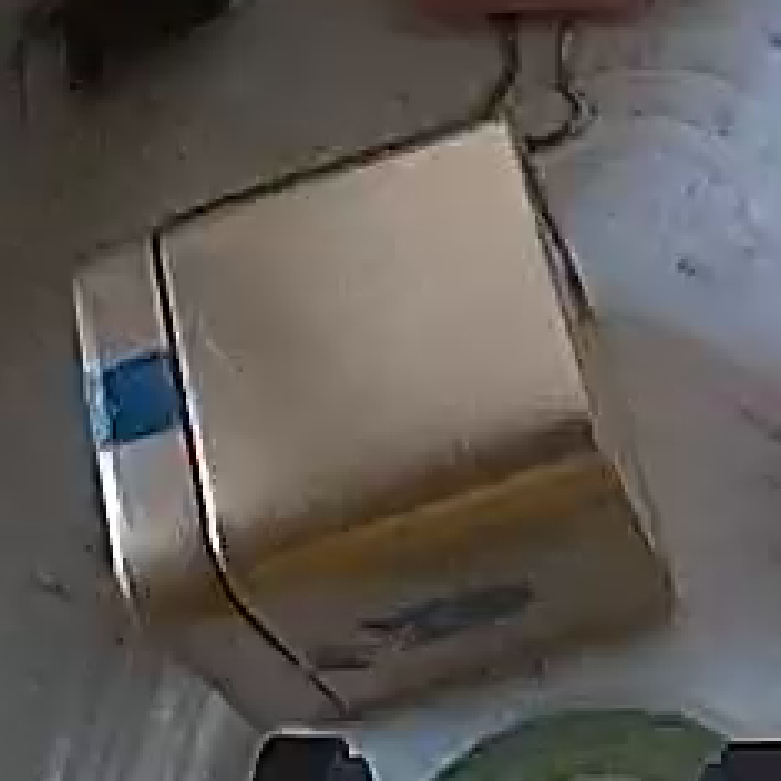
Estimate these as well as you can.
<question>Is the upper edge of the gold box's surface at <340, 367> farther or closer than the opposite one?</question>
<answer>Farther</answer>
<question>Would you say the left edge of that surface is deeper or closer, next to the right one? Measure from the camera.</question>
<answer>Deeper</answer>
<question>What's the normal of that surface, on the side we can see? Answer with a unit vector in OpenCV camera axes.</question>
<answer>x=-0.26, y=-0.38, z=-0.89</answer>
